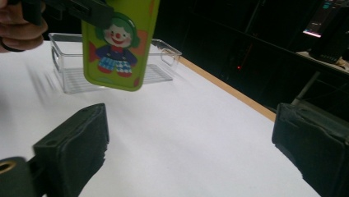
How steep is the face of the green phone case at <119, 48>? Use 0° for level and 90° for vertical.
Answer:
85 degrees.
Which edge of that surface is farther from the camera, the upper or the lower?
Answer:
Lower.
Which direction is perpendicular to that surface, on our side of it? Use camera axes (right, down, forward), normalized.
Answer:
x=0.05, y=0.60, z=-0.80
